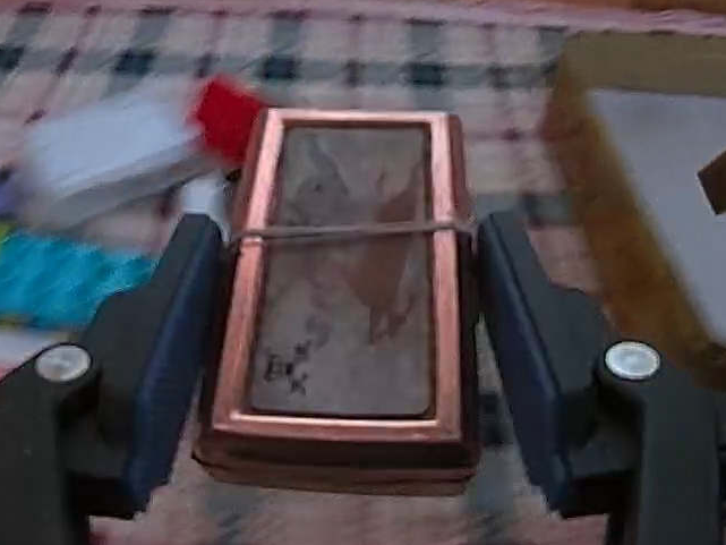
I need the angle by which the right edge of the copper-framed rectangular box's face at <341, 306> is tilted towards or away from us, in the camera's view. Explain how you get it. Normal (right, down, forward): (-0.02, -0.55, -0.84)
Result: Towards by 3°.
